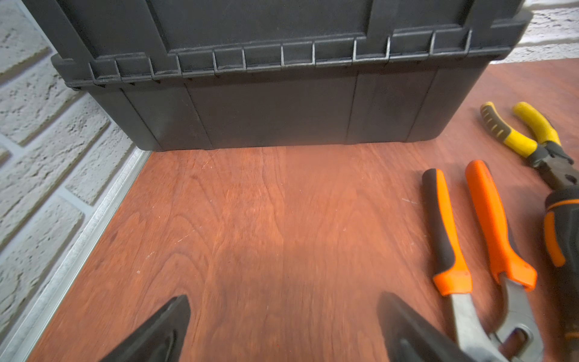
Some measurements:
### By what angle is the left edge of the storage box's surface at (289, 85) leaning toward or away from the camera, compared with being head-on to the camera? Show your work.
Normal (right, down, forward): (-0.04, 0.84, -0.53)
Result: away from the camera by 3°

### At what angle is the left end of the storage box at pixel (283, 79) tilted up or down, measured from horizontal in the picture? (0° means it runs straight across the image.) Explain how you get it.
Ends: left (57, 81); right (504, 79)
Result: 0°

